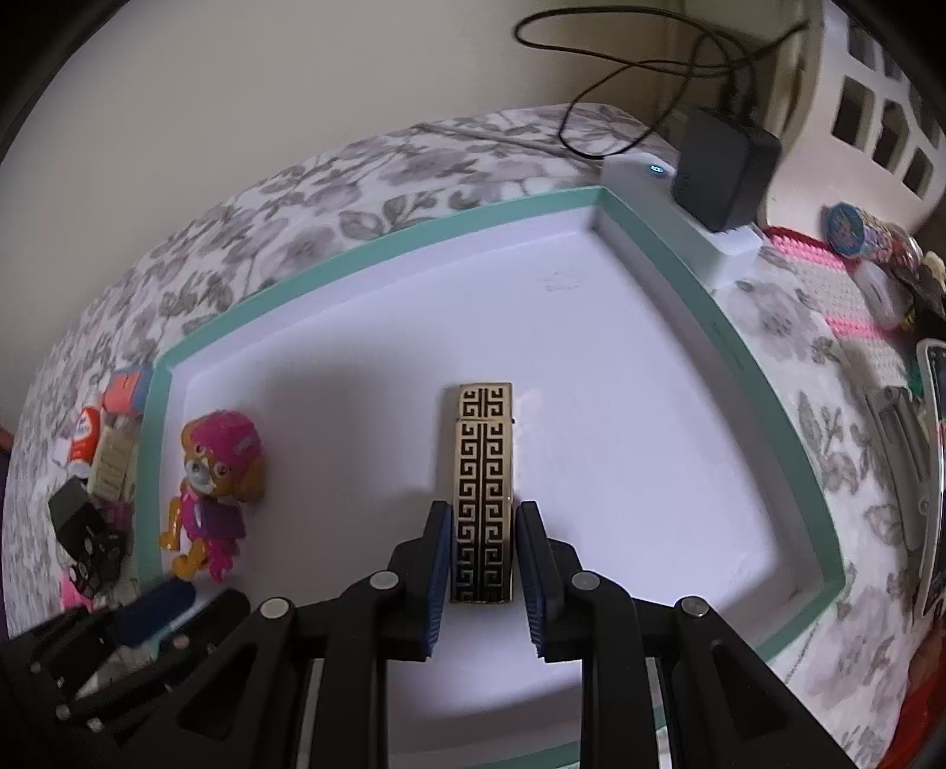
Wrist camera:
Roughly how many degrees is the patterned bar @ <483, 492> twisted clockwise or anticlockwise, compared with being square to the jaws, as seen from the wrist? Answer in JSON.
{"direction": "clockwise", "degrees": 1}
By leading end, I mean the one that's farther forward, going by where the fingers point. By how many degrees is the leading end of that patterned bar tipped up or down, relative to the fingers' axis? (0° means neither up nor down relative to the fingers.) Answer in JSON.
{"direction": "up", "degrees": 53}
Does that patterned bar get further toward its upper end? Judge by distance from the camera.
Yes
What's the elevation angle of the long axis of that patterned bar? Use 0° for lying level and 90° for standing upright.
2 degrees
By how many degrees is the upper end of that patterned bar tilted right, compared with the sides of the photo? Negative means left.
1
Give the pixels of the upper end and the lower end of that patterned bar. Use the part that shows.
<484, 382> and <481, 602>
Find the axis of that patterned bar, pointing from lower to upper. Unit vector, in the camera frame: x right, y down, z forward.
x=0.02, y=-0.89, z=0.45
